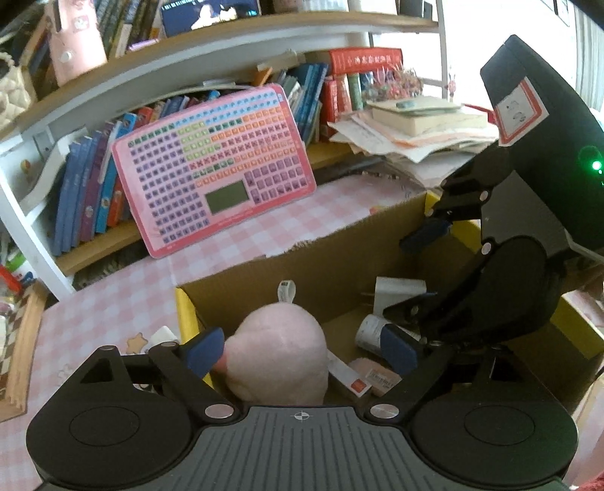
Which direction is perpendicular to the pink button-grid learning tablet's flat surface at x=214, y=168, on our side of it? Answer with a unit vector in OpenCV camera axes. (0.36, 0.15, -0.92)
